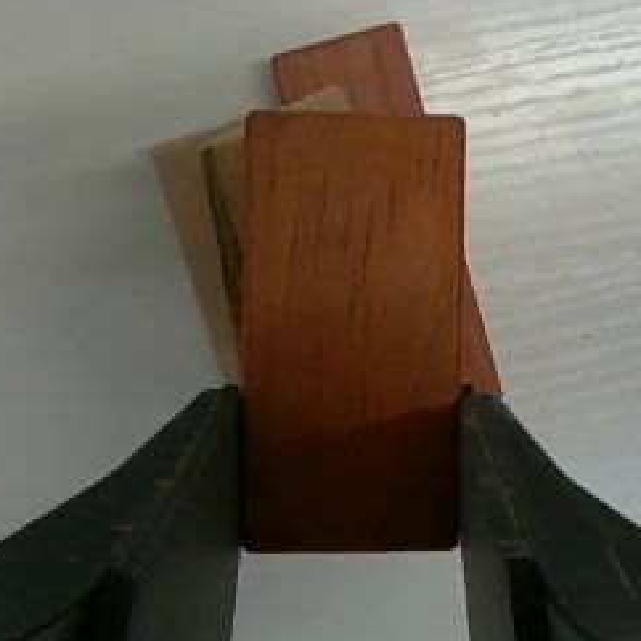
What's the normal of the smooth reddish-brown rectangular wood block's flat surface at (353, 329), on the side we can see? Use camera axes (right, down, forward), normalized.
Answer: [-0.01, 0.08, -1.00]
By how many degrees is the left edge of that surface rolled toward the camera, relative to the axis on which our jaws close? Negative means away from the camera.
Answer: 3
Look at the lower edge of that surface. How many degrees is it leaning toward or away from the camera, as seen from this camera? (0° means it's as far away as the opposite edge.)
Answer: 5° away from the camera
